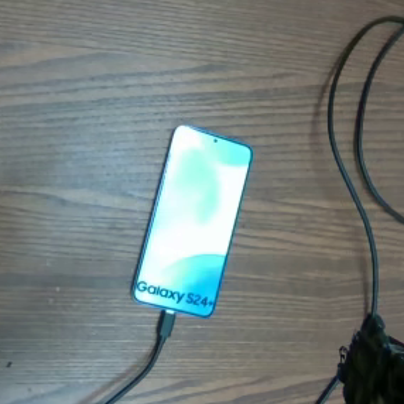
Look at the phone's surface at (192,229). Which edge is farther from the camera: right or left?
Right
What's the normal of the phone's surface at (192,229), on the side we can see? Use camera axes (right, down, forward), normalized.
(0.31, 0.00, -0.95)
